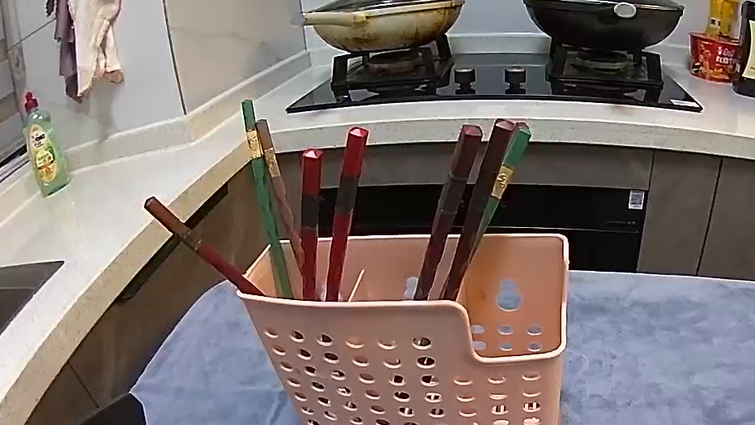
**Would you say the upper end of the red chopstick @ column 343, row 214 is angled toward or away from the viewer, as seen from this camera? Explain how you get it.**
Ends: upper column 359, row 127; lower column 331, row 301
Axis, lower to upper (right, down, forward): [0.16, -0.79, -0.59]
Result: toward

